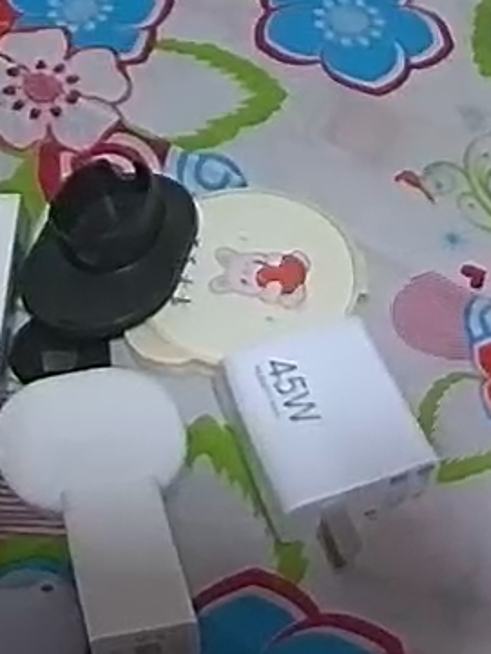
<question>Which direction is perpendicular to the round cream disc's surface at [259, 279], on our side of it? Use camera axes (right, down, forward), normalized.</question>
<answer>x=0.02, y=-0.52, z=-0.85</answer>
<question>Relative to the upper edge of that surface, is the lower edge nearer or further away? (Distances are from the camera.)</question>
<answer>nearer</answer>
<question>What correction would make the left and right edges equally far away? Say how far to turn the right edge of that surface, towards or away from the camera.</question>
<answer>turn it towards the camera by 2 deg</answer>
